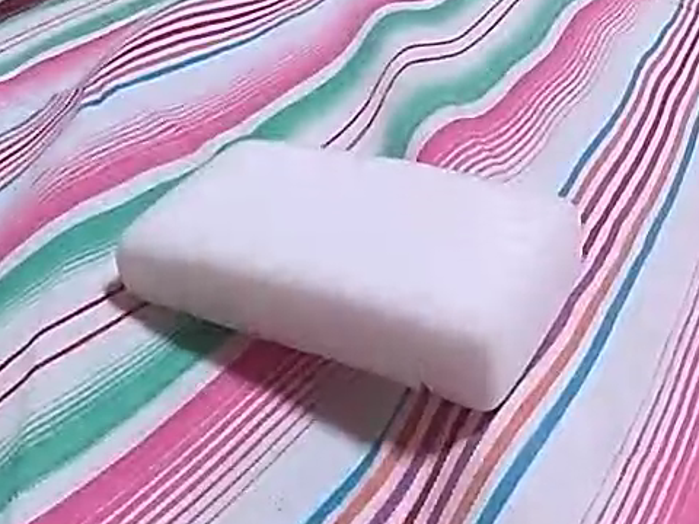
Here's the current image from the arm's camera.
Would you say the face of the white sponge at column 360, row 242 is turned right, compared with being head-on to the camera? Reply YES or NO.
NO

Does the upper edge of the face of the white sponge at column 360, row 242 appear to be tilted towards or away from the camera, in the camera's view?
away

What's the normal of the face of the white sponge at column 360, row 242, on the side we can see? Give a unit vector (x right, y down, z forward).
(-0.11, -0.83, -0.55)

